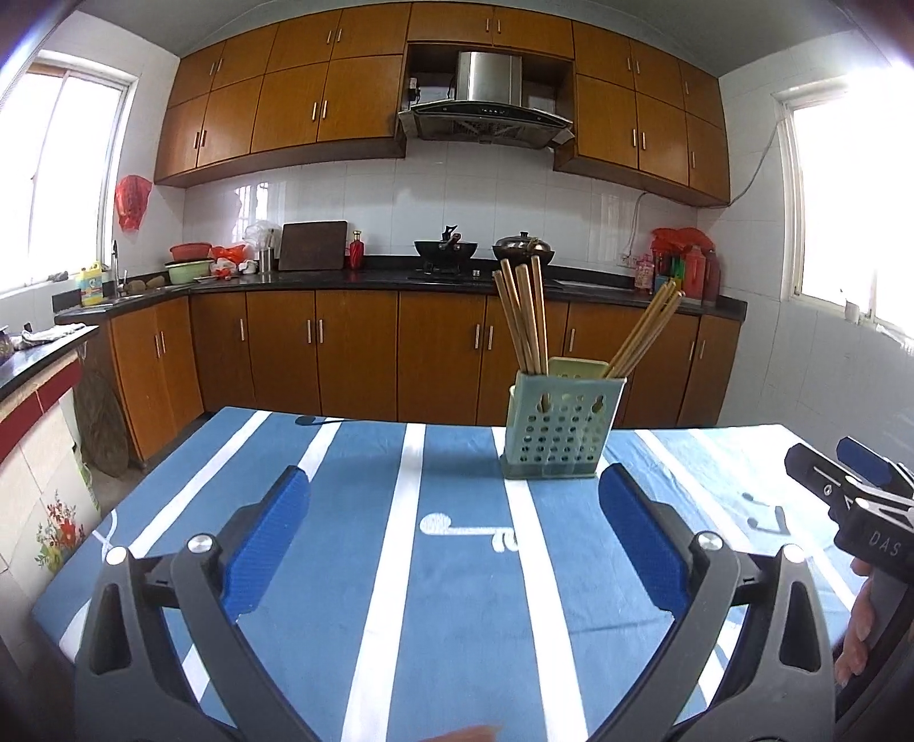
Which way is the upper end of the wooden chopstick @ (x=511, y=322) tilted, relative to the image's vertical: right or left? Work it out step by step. Ends: upper (x=497, y=271); lower (x=525, y=373)
Result: Left
